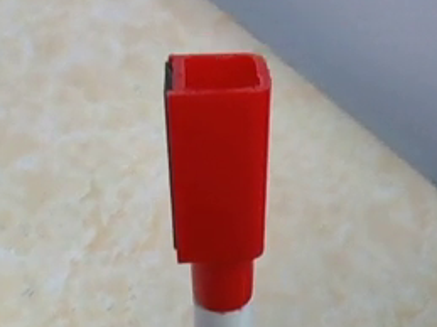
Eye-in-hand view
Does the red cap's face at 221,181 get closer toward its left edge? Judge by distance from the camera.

yes

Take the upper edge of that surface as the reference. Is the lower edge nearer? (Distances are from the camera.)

no

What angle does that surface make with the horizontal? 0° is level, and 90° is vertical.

65°

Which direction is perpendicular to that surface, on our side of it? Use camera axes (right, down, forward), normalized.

(0.12, 0.42, -0.90)

